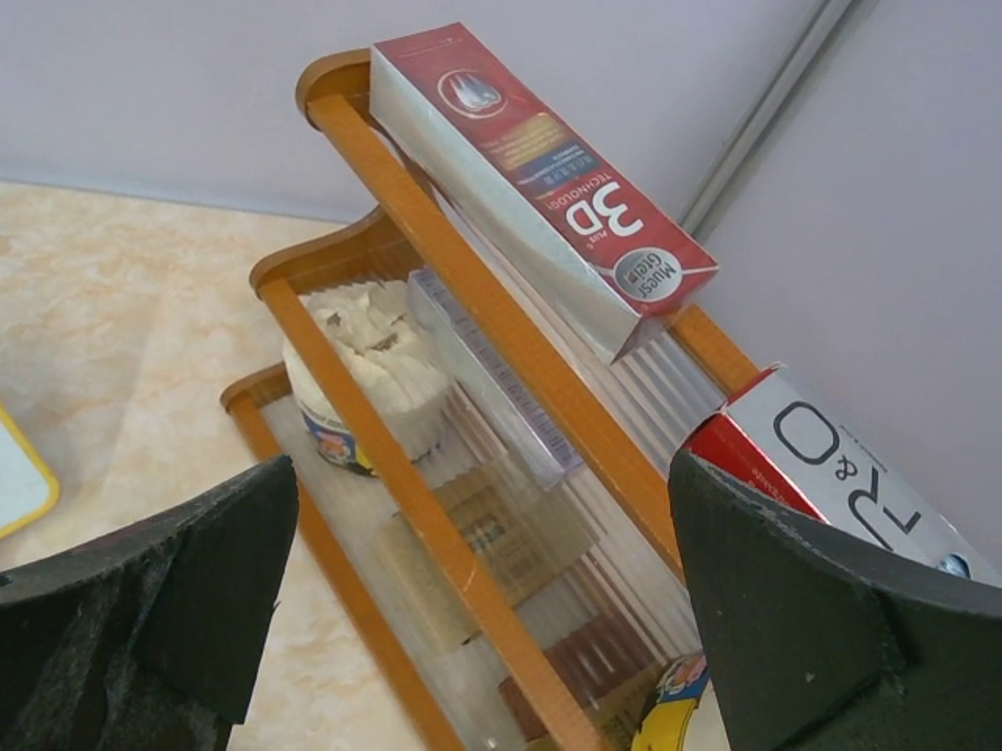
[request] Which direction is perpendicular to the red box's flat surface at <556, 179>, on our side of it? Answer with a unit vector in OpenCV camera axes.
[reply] x=0.18, y=-0.49, z=-0.85
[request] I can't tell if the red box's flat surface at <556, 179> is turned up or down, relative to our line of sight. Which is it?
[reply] Up
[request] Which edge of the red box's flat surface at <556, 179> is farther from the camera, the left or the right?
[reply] The right edge
